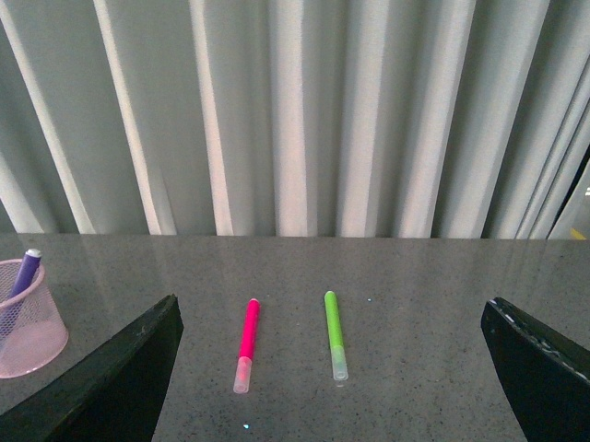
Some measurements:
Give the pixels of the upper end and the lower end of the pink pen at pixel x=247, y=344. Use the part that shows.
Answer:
x=254, y=298 and x=240, y=393
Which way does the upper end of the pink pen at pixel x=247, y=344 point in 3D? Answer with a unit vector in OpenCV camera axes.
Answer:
x=0.01, y=-0.50, z=0.87
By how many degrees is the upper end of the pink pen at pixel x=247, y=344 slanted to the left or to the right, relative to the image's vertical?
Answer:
right by 9 degrees
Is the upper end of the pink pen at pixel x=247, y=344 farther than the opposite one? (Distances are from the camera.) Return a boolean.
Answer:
true
